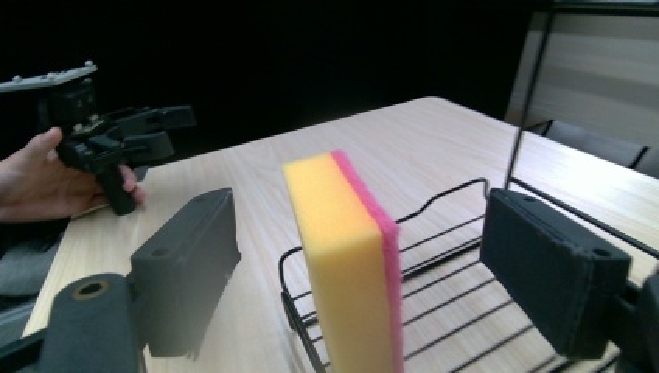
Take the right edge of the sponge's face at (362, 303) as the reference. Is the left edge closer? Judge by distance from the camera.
Yes.

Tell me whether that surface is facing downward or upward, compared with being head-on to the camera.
Down.

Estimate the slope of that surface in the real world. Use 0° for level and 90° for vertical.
82°.

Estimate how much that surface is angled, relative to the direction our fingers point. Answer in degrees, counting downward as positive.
4

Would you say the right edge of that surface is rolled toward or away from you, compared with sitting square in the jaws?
Away.

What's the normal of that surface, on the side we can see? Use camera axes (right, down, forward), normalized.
(0.21, 0.37, -0.90)

